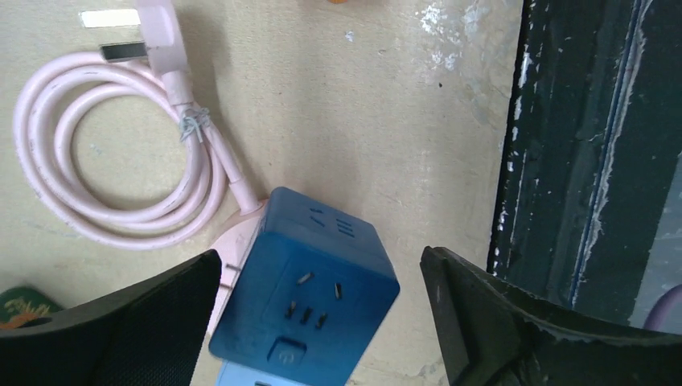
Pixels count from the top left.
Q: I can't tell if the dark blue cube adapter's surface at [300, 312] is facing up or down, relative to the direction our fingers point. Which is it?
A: Up.
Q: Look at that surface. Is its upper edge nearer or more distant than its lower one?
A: Nearer.
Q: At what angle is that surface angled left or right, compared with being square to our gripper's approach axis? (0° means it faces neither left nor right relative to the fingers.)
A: 6 degrees right.
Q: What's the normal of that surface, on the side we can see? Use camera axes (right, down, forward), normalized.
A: (0.08, 0.27, -0.96)
